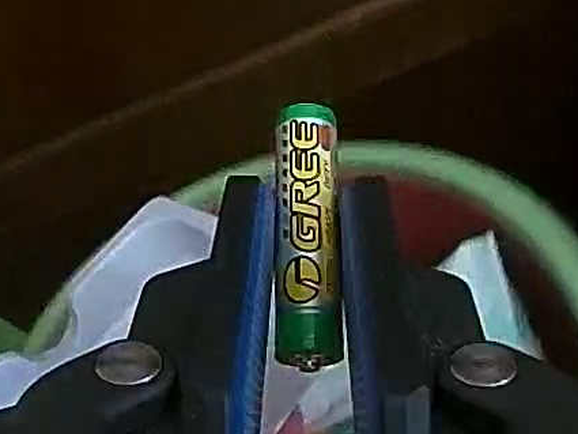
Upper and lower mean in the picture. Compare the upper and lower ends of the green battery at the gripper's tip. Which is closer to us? Lower.
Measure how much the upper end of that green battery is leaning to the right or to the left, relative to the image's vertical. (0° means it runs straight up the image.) 0 degrees.
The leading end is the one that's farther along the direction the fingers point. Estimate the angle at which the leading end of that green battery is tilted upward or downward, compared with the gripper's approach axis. 39 degrees up.
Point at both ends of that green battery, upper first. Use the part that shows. (x=308, y=105) and (x=310, y=373)
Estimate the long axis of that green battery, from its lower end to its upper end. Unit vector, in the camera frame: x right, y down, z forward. [0.00, -0.94, 0.35]
